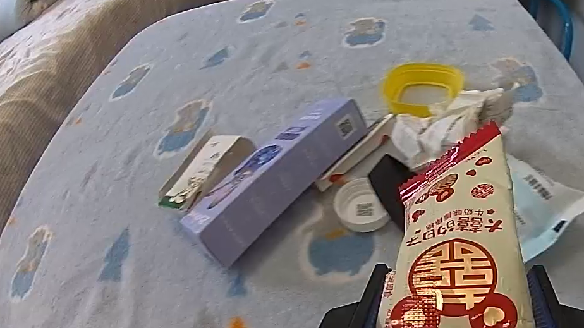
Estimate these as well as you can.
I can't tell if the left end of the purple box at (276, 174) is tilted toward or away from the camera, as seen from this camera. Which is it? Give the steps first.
Ends: left (202, 250); right (356, 103)
Axis, right to left (right, down, forward): (-0.69, 0.62, -0.38)
Result: toward
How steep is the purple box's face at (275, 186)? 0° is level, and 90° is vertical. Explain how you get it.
Normal (right, down, forward): (0.51, 0.05, -0.86)
Up: (-0.25, -0.71, -0.65)
Result: 67 deg
